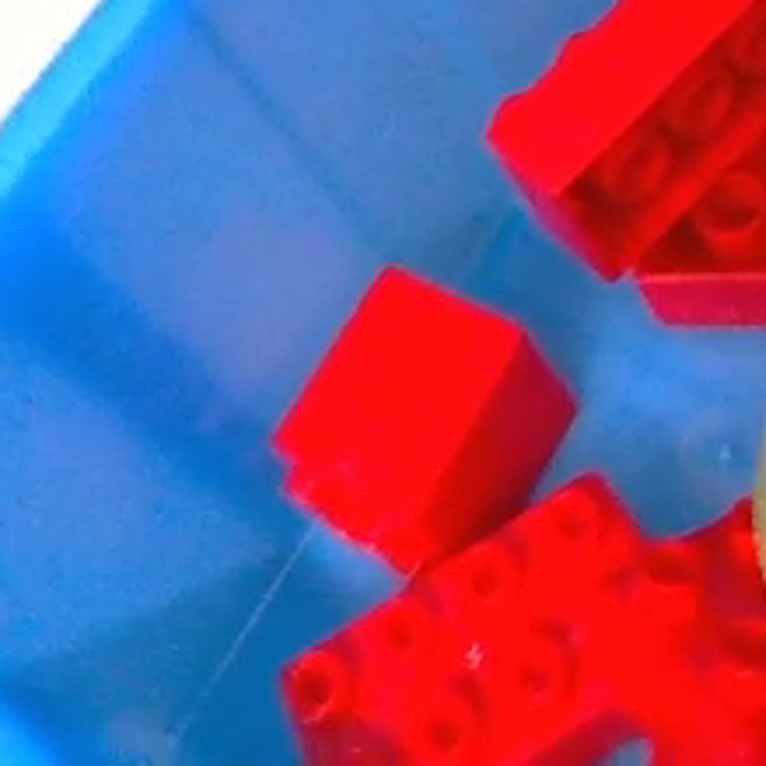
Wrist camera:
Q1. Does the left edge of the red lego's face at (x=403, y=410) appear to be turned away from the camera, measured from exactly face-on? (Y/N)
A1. Y

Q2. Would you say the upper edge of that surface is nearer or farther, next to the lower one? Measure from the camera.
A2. farther

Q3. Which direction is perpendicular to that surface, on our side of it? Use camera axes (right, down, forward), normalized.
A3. x=-0.37, y=-0.37, z=-0.85

